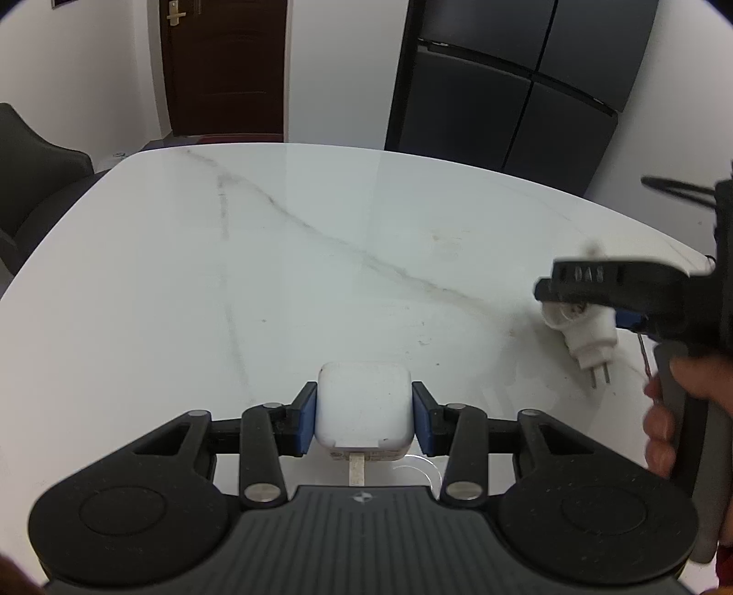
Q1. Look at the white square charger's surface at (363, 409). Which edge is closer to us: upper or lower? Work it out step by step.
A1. Normal (right, down, forward): x=0.02, y=-0.67, z=-0.74
Result: the lower edge

